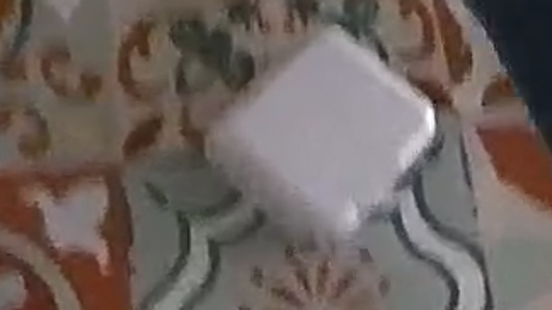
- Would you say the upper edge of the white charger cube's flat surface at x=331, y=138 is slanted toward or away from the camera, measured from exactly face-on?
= away
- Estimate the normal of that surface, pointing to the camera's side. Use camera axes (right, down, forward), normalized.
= x=0.15, y=-0.21, z=-0.97
